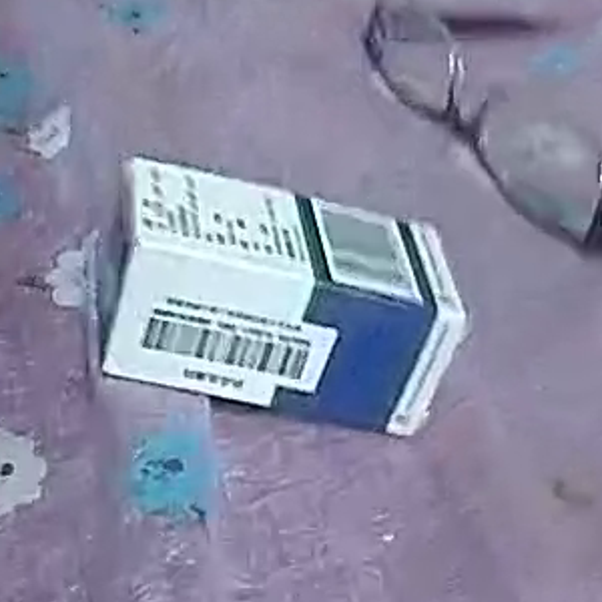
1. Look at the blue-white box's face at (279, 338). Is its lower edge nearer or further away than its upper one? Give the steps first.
Normal (right, down, forward): [0.12, 0.55, -0.83]
Result: further away
